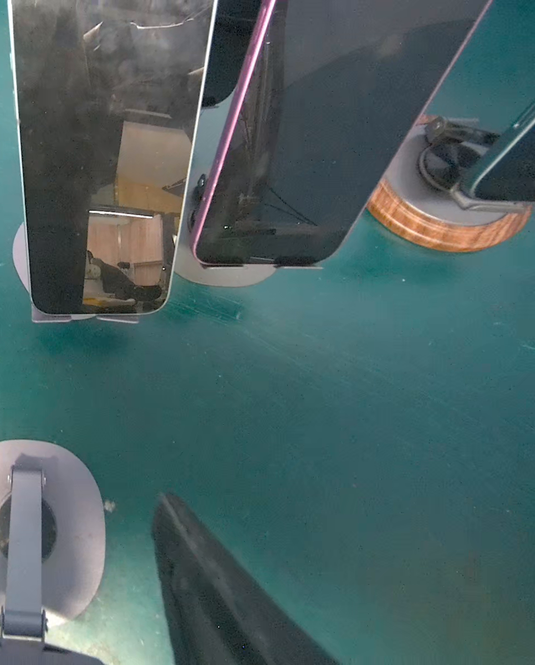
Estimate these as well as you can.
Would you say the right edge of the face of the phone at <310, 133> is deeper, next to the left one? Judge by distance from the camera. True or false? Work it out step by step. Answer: Normal (right, down, forward): x=0.36, y=0.70, z=-0.61
Result: True
